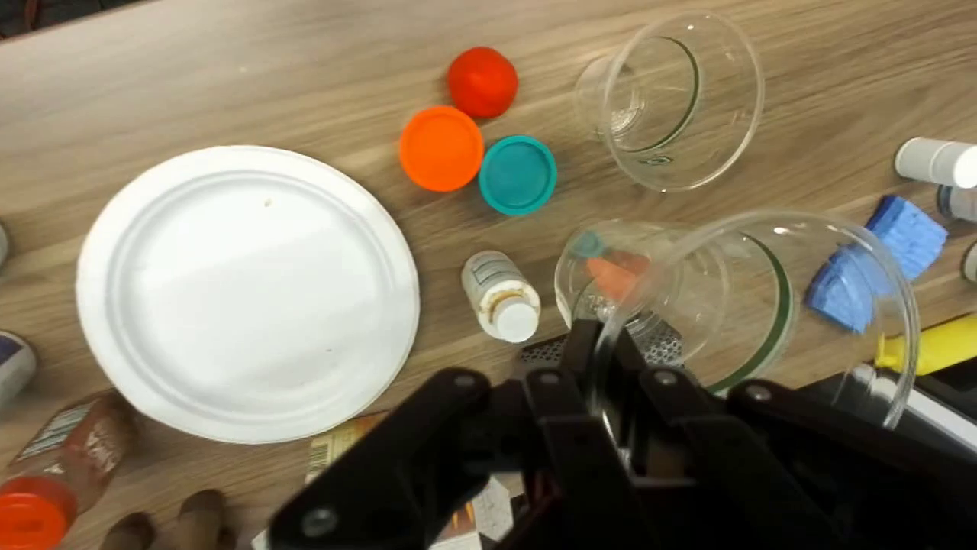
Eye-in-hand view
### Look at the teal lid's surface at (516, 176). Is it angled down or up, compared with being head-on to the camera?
down

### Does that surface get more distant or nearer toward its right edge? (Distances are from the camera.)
more distant

